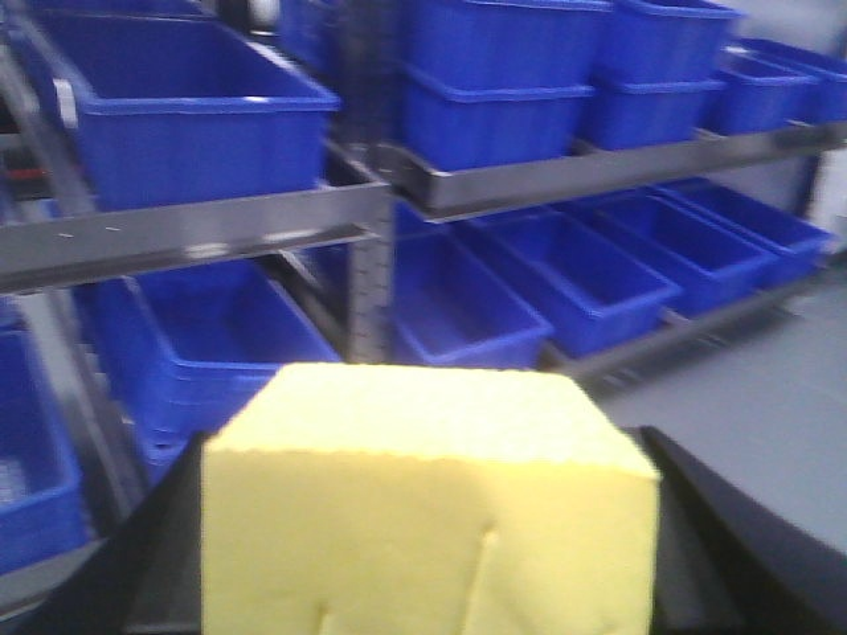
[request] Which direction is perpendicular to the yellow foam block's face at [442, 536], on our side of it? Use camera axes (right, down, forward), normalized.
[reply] [0.03, 0.18, -0.98]
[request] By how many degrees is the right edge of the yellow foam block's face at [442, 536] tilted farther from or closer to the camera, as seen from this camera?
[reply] 3° farther
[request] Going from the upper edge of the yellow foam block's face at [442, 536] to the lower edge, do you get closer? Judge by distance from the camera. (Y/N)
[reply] N
